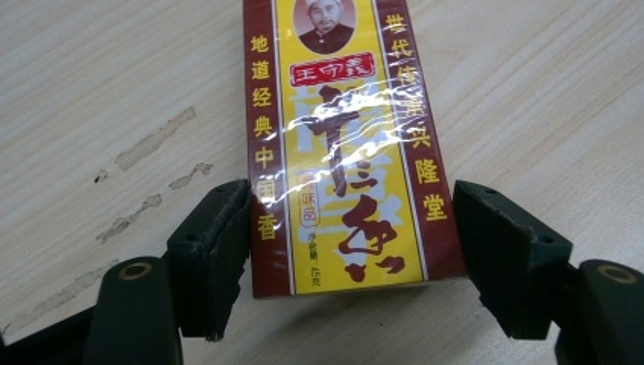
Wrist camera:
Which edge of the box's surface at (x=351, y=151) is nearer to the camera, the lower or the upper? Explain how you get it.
Normal (right, down, forward): x=-0.08, y=-0.27, z=-0.96
Result: lower
